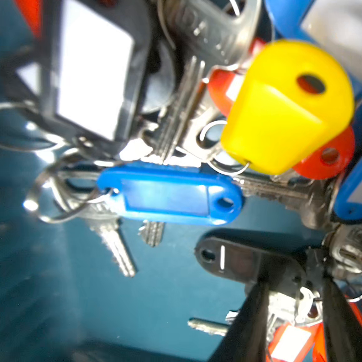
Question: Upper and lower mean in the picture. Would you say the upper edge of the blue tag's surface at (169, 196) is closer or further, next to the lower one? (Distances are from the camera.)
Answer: Closer

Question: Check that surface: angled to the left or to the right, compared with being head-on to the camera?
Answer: Left

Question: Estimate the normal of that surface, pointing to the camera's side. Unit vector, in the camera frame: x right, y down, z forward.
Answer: (-0.38, 0.52, -0.77)

